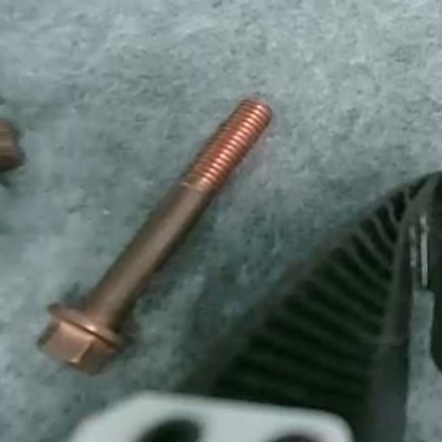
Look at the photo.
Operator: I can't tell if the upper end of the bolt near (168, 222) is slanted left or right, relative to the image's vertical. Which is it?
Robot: right
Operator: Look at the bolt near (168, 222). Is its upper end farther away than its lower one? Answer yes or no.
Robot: yes
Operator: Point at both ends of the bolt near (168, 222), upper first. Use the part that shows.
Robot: (261, 101) and (63, 362)
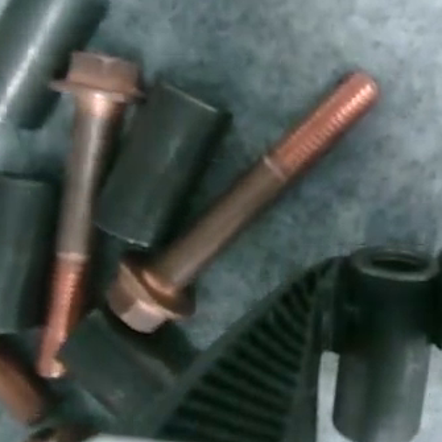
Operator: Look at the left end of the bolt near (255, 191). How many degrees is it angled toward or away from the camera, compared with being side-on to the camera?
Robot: away by 11 degrees
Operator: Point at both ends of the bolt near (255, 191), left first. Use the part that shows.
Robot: (123, 321) and (370, 77)
